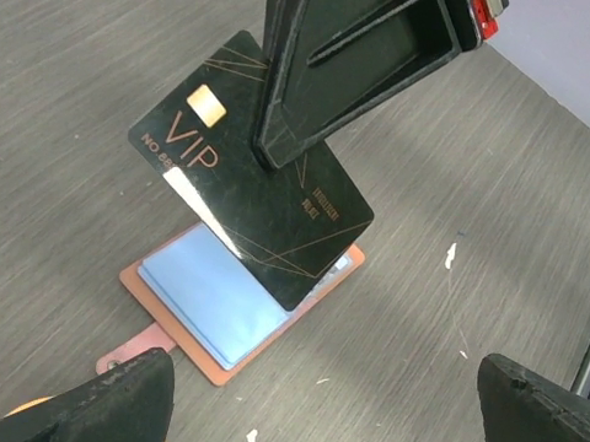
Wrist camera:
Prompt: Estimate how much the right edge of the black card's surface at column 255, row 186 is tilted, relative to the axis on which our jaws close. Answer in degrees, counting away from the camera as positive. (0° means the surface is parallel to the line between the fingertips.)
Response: 32

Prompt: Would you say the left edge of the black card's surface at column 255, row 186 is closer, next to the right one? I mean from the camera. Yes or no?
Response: yes

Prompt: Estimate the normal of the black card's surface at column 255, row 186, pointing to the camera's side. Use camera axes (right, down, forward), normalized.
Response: (0.46, 0.04, -0.89)

